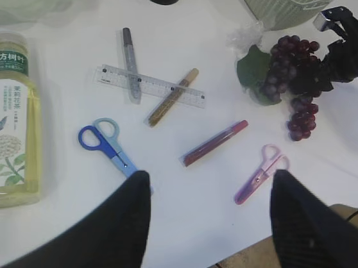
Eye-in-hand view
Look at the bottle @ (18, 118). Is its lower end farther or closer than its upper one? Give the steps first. Ends: lower (23, 204); upper (12, 31)
Axis, upper to lower (right, down, forward): x=0.26, y=0.90, z=-0.36
Result: closer
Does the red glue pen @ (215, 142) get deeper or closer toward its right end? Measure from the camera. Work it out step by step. Ends: right (247, 121); left (183, 162)
Axis, left to right (right, down, forward): x=0.78, y=-0.45, z=0.44
Result: deeper
